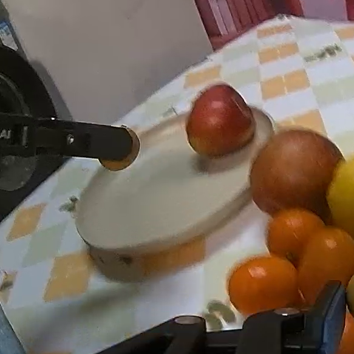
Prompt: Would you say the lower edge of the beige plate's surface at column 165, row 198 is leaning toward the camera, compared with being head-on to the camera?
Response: yes

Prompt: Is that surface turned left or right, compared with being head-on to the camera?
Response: left

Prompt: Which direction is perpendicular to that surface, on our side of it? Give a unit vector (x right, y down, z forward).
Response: [-0.41, -0.77, -0.49]

